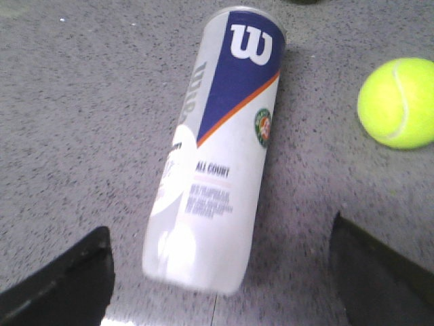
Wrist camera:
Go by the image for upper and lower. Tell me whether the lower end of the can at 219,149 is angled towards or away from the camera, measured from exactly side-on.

towards

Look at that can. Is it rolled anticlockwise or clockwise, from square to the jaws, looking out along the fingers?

clockwise

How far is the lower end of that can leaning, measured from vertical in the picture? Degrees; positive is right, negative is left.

-14

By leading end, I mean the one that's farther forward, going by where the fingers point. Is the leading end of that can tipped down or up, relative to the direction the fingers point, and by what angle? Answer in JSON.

{"direction": "up", "degrees": 50}

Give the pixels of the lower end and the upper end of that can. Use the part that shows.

186,288 and 253,8

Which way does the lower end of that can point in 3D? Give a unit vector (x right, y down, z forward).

x=-0.22, y=0.93, z=-0.30

